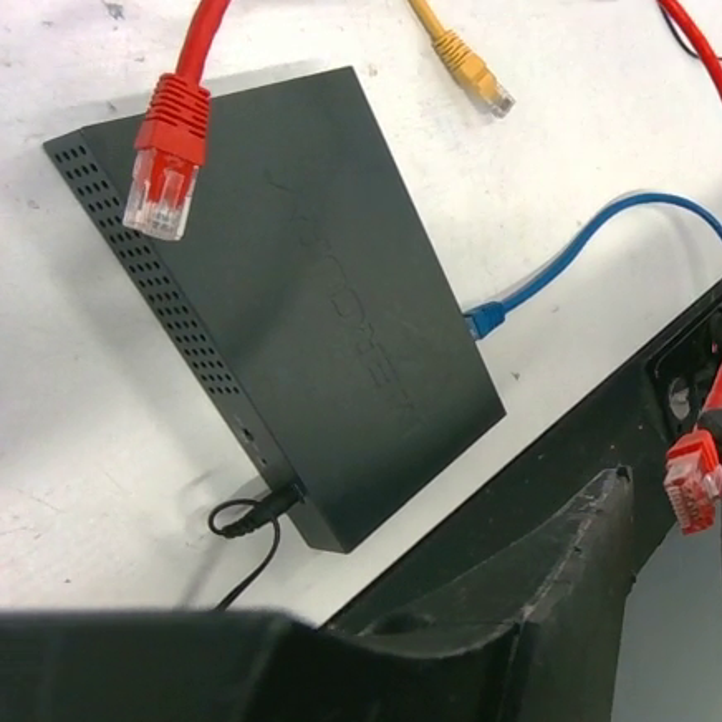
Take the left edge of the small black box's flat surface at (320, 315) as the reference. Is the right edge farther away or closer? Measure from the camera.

Farther away

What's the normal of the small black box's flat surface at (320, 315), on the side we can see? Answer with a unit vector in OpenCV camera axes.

[0.57, -0.03, -0.82]

